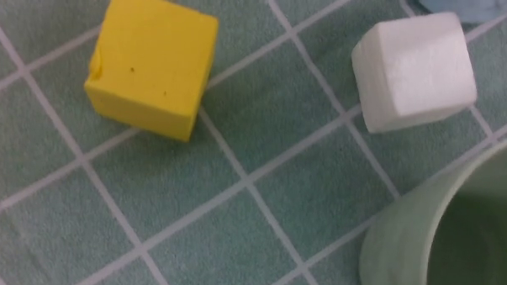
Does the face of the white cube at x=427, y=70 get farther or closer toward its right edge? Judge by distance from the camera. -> farther
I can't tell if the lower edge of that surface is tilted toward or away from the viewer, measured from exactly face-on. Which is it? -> toward the viewer
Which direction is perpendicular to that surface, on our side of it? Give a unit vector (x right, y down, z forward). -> (0.25, -0.19, -0.95)
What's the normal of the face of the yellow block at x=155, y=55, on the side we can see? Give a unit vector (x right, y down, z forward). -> (0.13, -0.26, -0.96)
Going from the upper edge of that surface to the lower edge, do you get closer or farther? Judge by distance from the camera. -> closer
